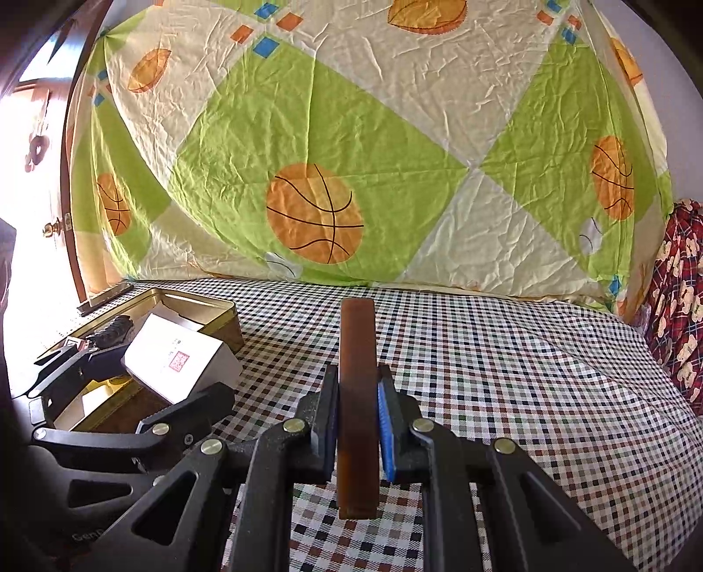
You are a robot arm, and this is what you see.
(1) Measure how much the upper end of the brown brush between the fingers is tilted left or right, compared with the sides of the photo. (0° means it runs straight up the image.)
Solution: 0°
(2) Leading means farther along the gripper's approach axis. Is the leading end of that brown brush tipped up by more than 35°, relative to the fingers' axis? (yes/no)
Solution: yes
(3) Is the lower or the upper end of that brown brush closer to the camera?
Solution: the lower end
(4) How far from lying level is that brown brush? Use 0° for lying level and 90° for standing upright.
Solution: 32°
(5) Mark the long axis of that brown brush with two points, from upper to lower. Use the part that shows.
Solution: (359, 298) and (359, 519)
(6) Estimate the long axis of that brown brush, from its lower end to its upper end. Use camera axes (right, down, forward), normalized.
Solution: x=0.01, y=-0.81, z=0.58
